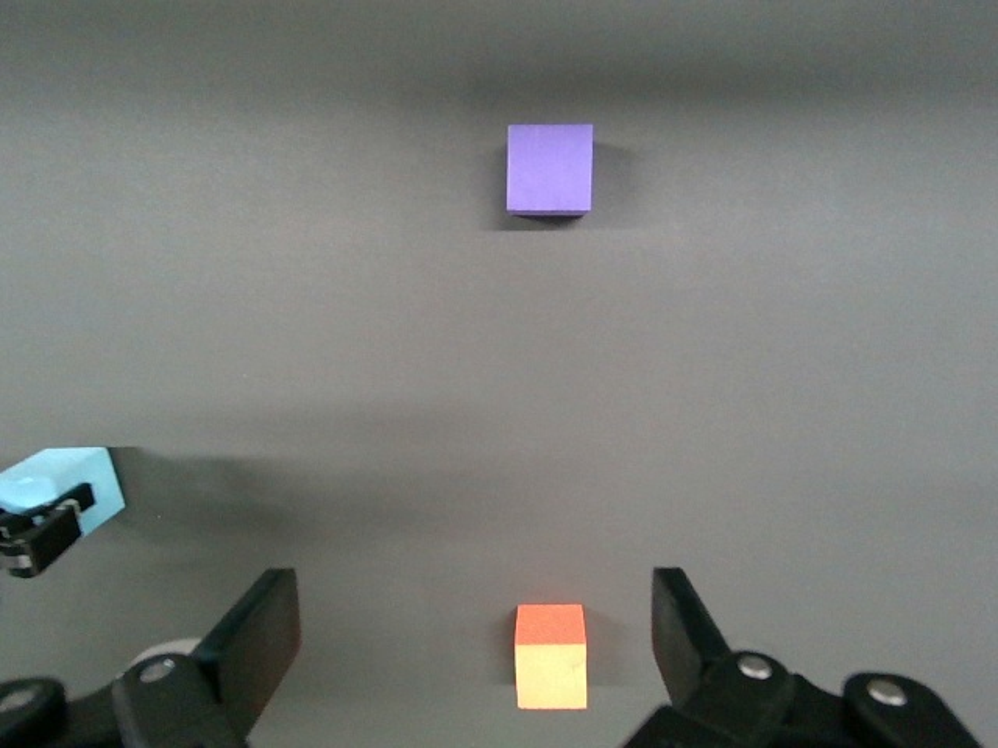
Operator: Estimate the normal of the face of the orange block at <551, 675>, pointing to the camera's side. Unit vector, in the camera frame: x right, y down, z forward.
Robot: [-0.05, 0.18, -0.98]
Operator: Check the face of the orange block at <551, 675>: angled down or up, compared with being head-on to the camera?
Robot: down
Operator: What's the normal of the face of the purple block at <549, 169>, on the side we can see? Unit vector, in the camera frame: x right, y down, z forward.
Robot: [-0.04, 0.20, -0.98]
